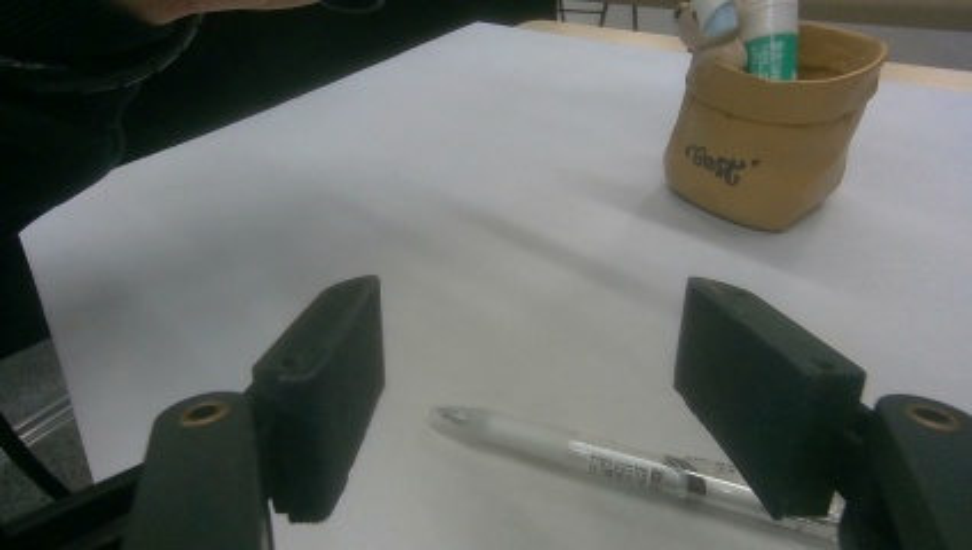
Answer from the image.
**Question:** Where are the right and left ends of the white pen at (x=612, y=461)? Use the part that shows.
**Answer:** (x=841, y=525) and (x=432, y=410)

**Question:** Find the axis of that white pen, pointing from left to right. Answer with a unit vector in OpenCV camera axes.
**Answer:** x=0.92, y=0.15, z=-0.38

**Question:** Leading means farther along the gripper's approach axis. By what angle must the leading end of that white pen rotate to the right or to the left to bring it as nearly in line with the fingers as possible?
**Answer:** Turn it 66° to the right

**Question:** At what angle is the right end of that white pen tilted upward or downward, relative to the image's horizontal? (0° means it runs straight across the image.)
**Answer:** 16° downward

